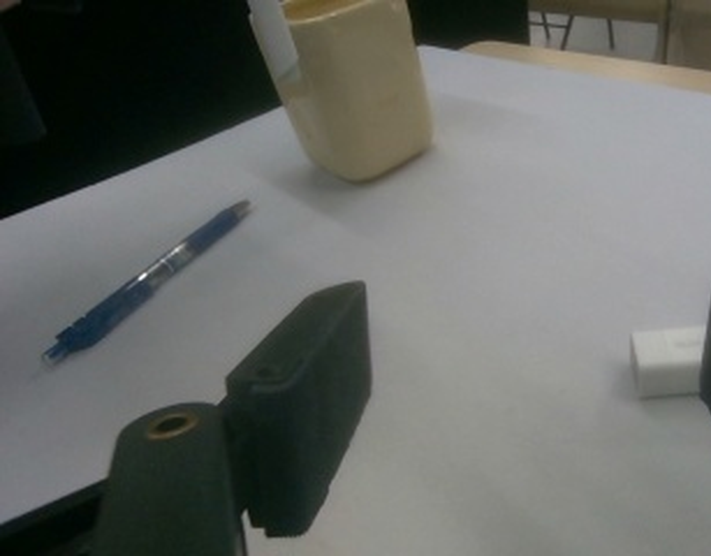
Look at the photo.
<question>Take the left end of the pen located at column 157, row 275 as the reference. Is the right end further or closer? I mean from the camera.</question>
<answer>Further</answer>
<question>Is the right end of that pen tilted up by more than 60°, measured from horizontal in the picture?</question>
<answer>No</answer>
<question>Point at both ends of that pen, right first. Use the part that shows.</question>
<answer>column 248, row 201 and column 47, row 362</answer>
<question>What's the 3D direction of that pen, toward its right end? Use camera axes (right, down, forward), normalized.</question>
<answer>x=0.52, y=-0.64, z=0.56</answer>
